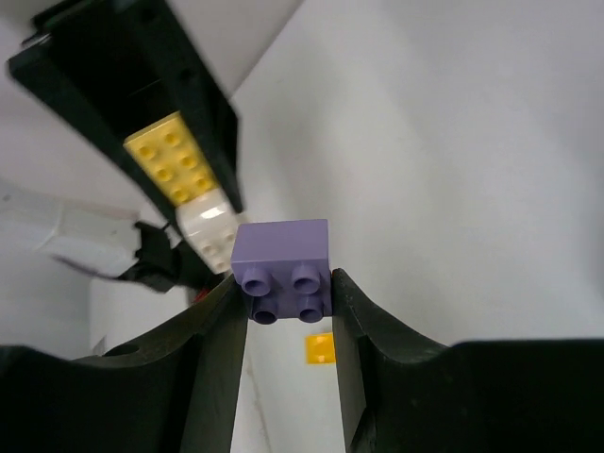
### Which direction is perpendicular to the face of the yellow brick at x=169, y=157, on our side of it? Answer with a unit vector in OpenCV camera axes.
(0.18, 0.38, -0.91)

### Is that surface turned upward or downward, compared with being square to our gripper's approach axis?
Up

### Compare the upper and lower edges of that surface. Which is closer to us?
Upper

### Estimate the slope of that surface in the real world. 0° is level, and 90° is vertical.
66 degrees

